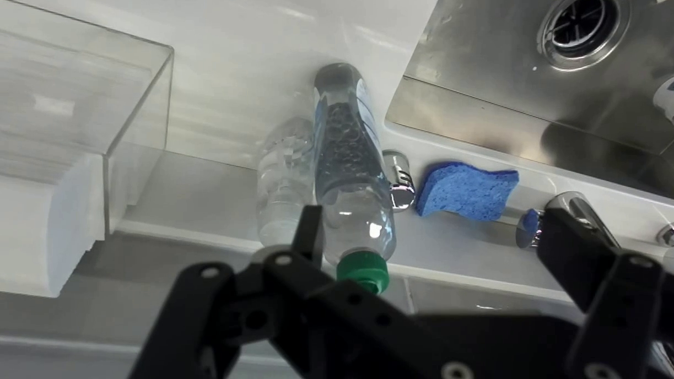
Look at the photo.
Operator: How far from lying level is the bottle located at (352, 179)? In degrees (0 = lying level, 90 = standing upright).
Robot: 76°
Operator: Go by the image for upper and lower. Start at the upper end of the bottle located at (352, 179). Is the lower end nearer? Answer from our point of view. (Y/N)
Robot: Y
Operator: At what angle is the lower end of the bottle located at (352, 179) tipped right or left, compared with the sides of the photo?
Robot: 7° right
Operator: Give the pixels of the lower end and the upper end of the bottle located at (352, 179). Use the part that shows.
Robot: (366, 294) and (337, 63)
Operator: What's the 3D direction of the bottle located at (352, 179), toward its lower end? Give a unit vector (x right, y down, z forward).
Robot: (0.08, 0.81, -0.58)
